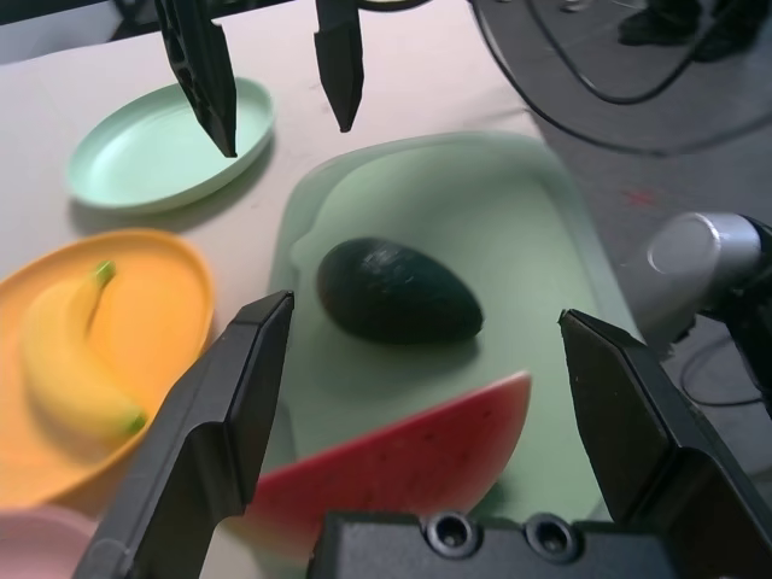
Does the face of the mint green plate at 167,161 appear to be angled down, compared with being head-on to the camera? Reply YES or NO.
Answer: NO
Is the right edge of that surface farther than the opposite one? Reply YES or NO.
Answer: NO
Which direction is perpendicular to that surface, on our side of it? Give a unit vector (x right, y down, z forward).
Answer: (-0.18, -0.60, -0.78)
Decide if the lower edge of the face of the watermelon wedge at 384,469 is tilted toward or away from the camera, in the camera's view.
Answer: away from the camera
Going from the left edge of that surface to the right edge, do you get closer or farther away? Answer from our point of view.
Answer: farther away
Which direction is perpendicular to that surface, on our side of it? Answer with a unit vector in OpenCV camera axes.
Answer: (0.25, 0.32, -0.91)
